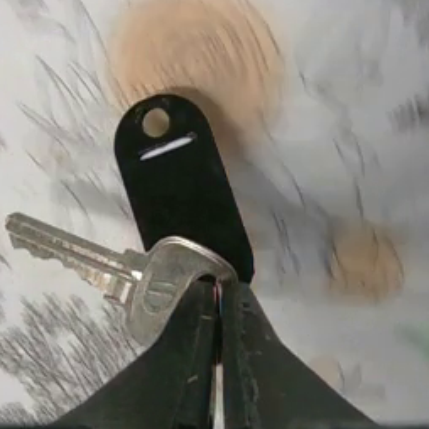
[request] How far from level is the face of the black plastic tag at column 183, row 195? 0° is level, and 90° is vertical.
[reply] 12°
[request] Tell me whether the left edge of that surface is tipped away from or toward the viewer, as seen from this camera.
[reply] Away
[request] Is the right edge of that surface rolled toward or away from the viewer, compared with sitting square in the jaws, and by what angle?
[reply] 10° toward
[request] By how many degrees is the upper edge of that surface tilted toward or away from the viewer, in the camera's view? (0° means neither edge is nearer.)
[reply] 6° toward
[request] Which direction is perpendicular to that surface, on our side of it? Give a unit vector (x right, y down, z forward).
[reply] (-0.19, 0.13, -0.97)
